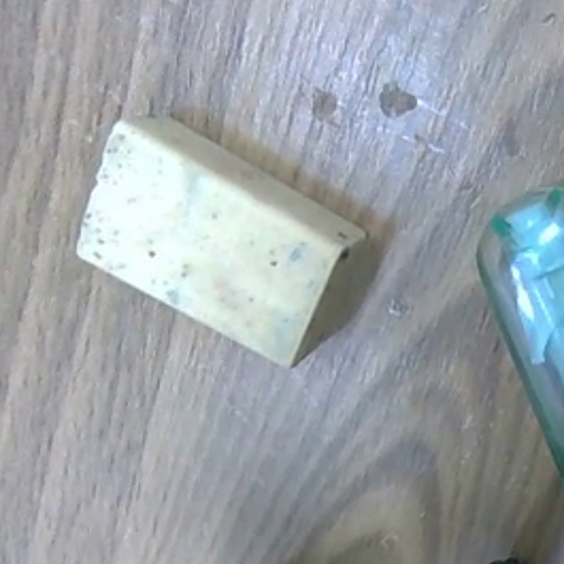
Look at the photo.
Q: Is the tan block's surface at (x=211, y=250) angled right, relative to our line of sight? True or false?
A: false
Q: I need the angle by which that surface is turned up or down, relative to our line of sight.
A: 15° down
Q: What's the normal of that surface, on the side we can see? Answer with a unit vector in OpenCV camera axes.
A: [-0.38, 0.26, -0.89]
